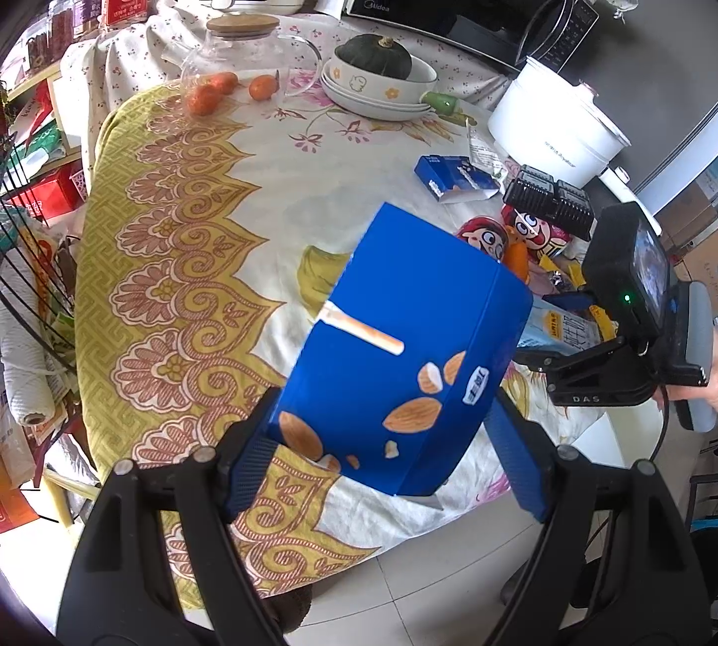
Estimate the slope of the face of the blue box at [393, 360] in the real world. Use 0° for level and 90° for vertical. 23 deg
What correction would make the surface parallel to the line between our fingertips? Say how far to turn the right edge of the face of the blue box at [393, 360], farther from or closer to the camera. turn it closer to the camera by 3 deg
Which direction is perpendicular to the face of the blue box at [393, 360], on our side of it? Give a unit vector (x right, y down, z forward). x=-0.02, y=-0.13, z=-0.99
